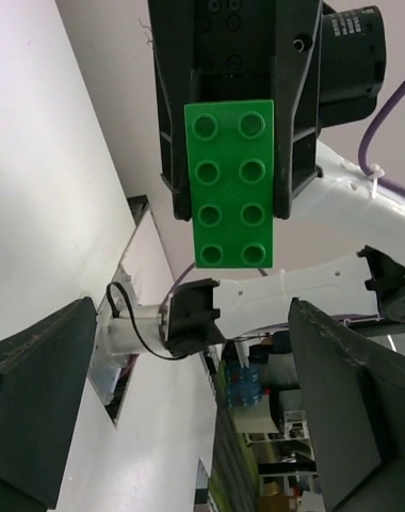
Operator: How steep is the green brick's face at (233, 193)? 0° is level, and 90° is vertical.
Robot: 86°
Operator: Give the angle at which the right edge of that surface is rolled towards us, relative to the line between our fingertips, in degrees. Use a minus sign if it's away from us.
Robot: 4
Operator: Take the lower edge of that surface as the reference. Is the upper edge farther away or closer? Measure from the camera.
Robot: Closer
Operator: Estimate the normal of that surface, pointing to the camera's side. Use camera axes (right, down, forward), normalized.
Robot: (-0.08, 0.37, -0.93)
